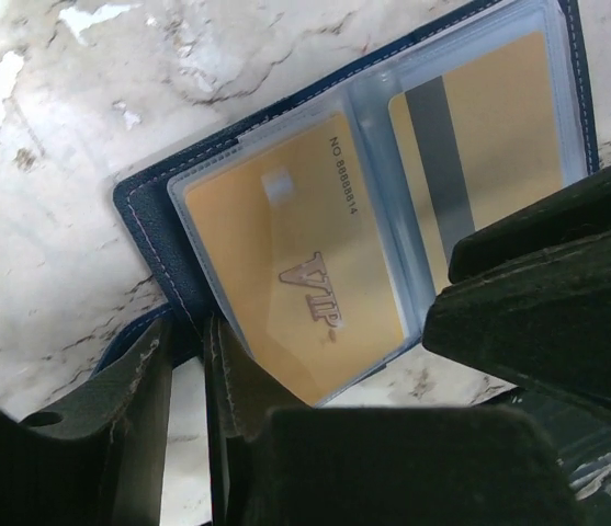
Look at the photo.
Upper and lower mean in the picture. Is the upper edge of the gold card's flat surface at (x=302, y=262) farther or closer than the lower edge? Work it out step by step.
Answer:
Normal (right, down, forward): (0.38, 0.26, -0.89)
Result: Closer.
